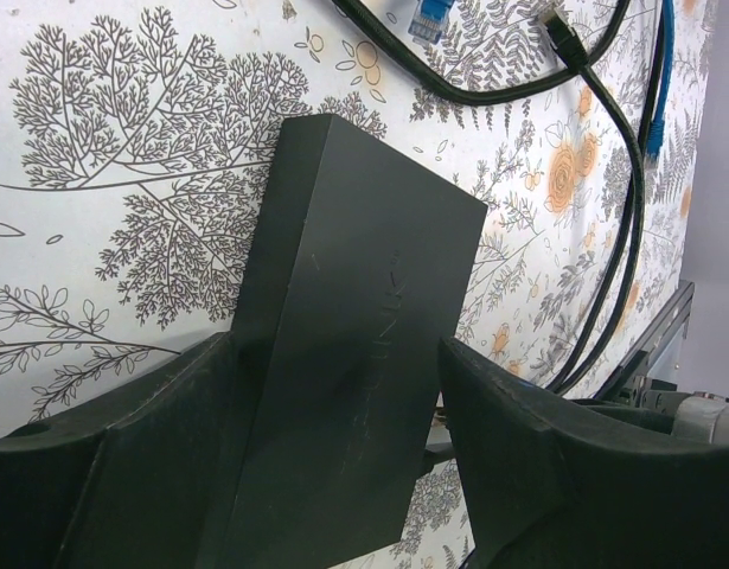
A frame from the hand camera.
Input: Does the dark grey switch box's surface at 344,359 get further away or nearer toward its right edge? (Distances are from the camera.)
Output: Further away
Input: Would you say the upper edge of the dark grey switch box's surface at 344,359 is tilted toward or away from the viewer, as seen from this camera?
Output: Toward the viewer
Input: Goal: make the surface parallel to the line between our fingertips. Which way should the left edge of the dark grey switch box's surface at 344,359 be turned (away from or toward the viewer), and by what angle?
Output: Turn it 41 degrees away from the viewer
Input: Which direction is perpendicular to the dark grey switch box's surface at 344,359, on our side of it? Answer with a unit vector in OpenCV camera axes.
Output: (0.68, 0.18, -0.71)
